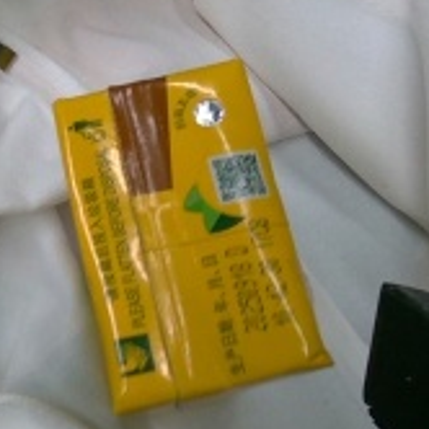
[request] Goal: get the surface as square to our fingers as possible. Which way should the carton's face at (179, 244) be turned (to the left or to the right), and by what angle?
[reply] turn it 3° right
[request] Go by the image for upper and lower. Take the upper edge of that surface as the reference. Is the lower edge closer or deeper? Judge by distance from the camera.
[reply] closer
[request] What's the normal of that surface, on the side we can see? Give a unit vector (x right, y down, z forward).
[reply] [0.13, -0.32, -0.94]
